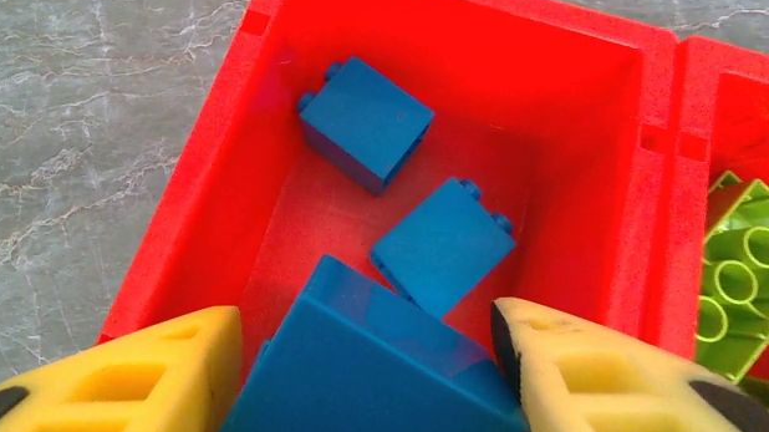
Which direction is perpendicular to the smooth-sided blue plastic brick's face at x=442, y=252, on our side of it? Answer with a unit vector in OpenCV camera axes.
x=0.07, y=-0.18, z=-0.98
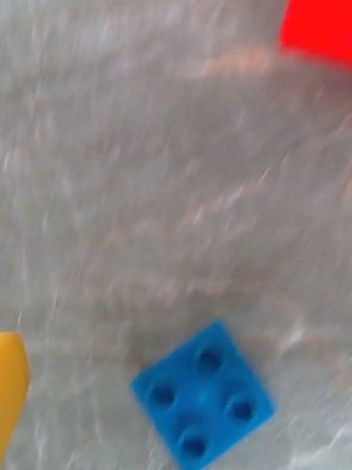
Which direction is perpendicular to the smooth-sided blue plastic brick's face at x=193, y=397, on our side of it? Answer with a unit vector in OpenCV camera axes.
x=-0.08, y=-0.09, z=-0.99
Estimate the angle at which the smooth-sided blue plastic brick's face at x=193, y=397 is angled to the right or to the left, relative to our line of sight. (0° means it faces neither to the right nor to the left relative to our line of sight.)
2 deg to the left
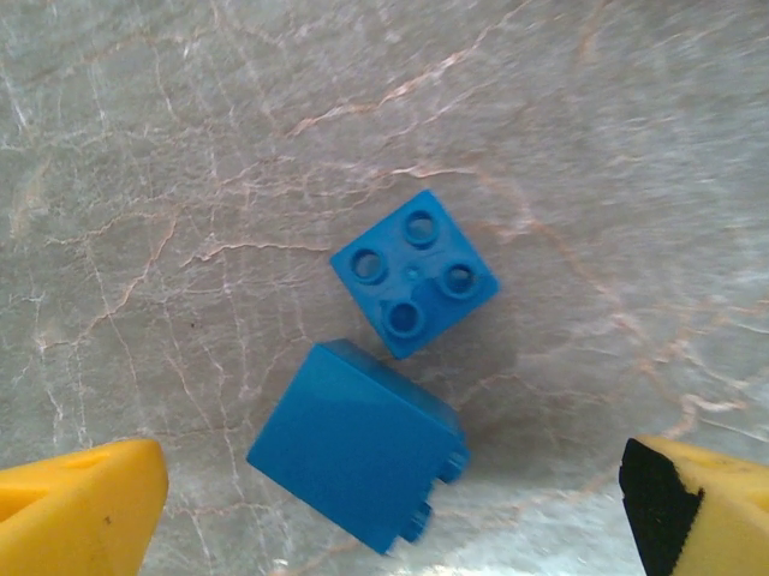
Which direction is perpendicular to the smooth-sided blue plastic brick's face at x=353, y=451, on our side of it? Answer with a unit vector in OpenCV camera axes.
x=-0.11, y=-0.06, z=-0.99
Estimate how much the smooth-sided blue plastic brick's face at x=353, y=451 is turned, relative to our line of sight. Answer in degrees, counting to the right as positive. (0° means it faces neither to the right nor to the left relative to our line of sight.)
-11
